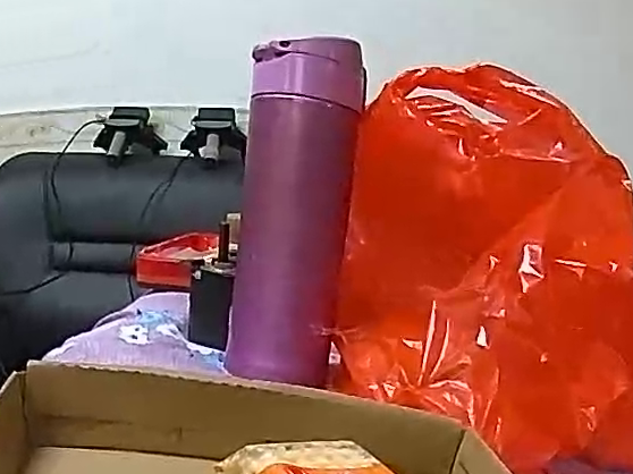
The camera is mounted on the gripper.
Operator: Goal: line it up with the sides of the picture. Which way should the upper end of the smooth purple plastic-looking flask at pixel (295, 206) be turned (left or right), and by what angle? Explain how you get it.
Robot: Ends: upper (304, 32); lower (277, 383)
Result: Turn it 5° left
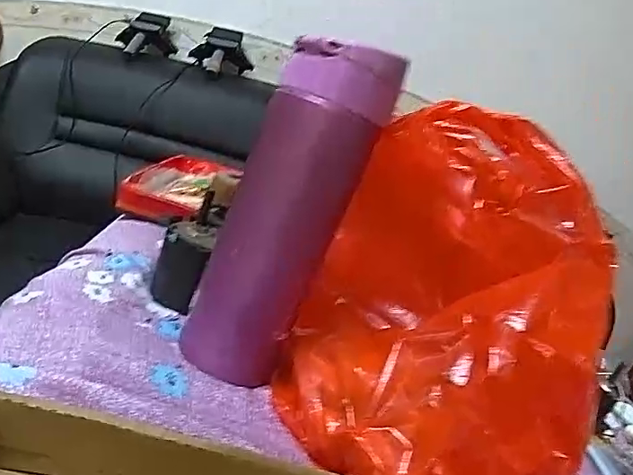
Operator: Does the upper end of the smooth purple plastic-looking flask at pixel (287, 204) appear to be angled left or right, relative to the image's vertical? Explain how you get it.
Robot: Ends: upper (360, 38); lower (213, 375)
Result: Right
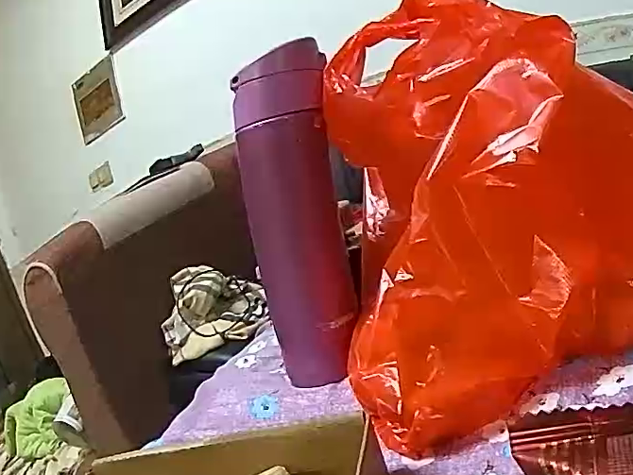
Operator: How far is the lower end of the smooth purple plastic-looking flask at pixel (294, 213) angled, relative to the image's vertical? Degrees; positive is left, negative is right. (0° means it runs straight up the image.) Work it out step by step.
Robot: Ends: lower (332, 382); upper (275, 43)
Result: -10
